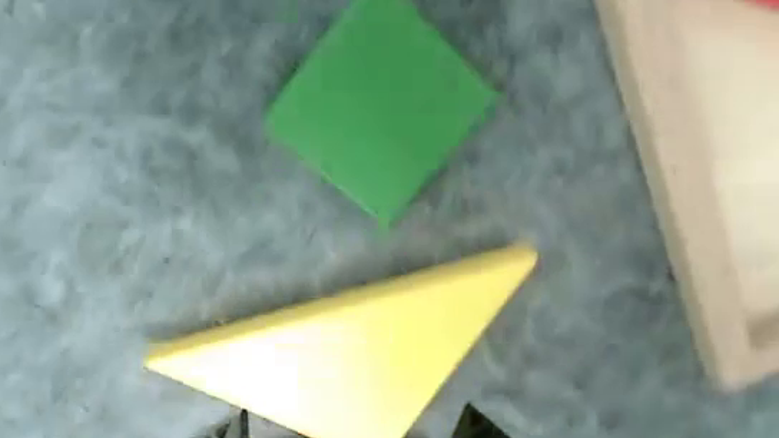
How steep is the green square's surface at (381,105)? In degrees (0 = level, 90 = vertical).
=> 4°
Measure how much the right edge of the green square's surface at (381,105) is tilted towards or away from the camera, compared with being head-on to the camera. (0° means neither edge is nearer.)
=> 6° away from the camera
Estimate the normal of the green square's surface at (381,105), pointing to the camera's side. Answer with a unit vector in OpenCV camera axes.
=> [0.12, 0.26, -0.96]
